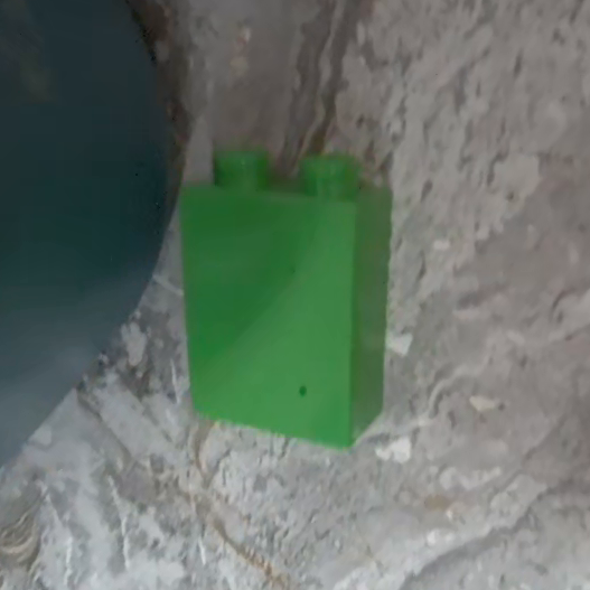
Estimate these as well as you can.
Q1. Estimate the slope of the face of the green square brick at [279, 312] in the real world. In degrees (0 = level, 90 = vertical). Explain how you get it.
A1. Normal (right, down, forward): (-0.44, 0.25, -0.86)
Up: (-0.46, 0.24, -0.85)
Result: 2 degrees

